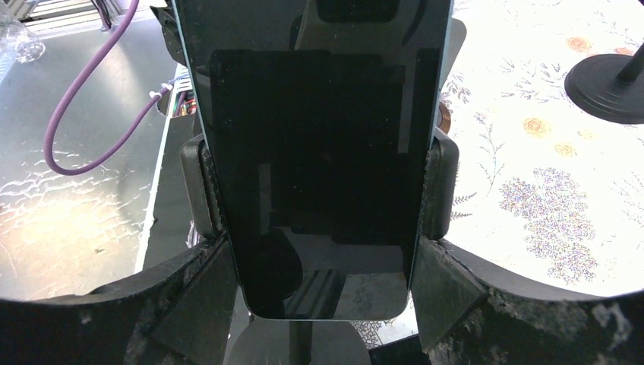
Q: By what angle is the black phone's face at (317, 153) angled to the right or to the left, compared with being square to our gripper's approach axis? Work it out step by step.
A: Normal (right, down, forward): (-0.05, 0.48, -0.88)
Fingers: (0.01, -0.76, 0.65)
Result: 2 degrees left
